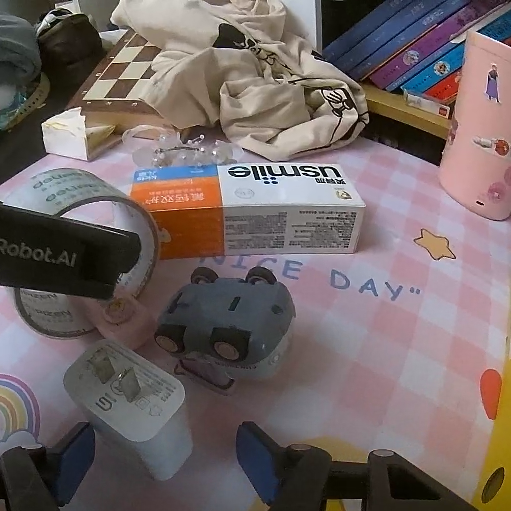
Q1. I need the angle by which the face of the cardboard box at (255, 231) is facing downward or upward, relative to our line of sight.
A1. down by 37 degrees

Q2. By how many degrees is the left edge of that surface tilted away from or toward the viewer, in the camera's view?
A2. toward by 9 degrees

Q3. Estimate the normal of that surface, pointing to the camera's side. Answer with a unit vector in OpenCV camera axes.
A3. (0.12, 0.65, -0.75)

